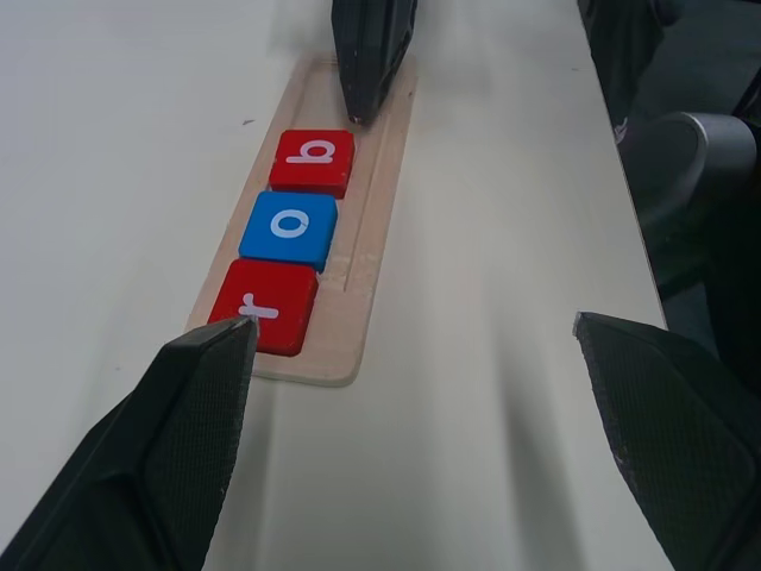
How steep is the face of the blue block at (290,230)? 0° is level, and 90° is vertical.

1 degree

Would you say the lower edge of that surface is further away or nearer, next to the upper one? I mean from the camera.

nearer

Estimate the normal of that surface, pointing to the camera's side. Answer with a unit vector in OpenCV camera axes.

(-0.07, -0.53, -0.84)

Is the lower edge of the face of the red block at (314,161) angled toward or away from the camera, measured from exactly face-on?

toward

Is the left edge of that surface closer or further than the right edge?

further

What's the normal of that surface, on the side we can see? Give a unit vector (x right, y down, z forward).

(-0.08, -0.53, -0.85)

